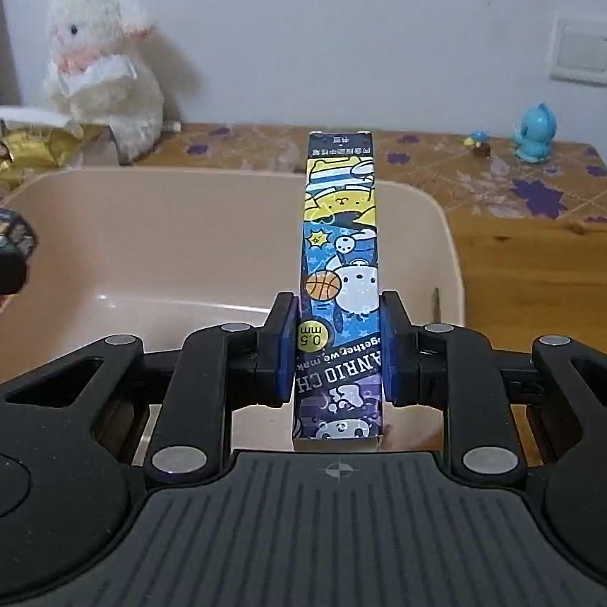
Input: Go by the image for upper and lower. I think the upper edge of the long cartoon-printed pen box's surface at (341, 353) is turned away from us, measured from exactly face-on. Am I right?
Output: Yes
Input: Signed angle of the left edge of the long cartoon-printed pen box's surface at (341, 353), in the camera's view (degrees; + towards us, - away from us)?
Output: -4
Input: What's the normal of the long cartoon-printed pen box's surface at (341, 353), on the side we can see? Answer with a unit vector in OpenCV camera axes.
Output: (-0.14, -0.41, -0.90)
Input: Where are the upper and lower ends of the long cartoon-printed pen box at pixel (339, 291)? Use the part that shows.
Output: (340, 131) and (338, 450)
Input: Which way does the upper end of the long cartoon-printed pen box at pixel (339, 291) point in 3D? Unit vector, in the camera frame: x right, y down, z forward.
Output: (0.04, -0.90, 0.43)
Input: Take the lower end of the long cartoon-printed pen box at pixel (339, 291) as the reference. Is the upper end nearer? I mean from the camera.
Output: No
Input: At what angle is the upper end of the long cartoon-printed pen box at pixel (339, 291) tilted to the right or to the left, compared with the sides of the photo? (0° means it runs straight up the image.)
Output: 0 deg
